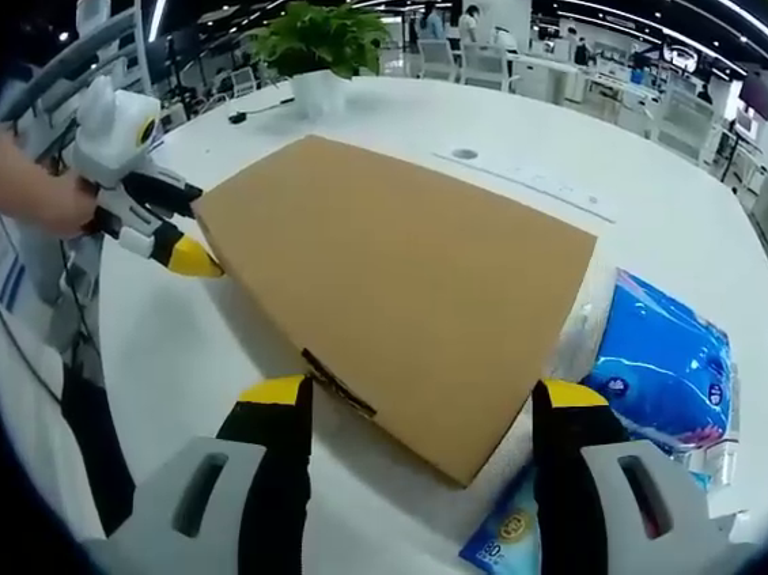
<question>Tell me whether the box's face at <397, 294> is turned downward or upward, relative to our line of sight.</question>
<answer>upward</answer>
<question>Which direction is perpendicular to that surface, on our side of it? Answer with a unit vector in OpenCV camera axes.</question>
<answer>[-0.13, -0.61, -0.78]</answer>
